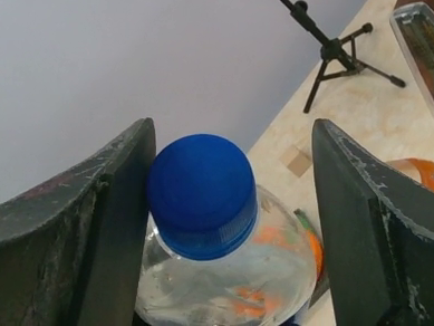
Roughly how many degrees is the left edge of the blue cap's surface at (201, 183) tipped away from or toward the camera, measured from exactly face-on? toward by 3 degrees
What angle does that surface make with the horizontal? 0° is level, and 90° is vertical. 54 degrees
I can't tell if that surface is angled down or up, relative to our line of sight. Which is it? up
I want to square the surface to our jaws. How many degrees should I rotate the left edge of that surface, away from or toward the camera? turn it away from the camera by 7 degrees
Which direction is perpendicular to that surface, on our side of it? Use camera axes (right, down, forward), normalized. x=0.07, y=-0.41, z=-0.91
